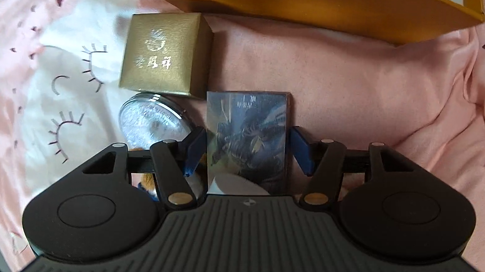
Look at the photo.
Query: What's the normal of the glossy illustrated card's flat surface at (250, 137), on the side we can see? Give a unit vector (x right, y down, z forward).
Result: x=-0.21, y=0.17, z=-0.96
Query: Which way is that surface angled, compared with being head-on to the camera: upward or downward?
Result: Downward
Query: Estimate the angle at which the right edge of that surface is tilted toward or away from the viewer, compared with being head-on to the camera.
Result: Toward the viewer by 10°
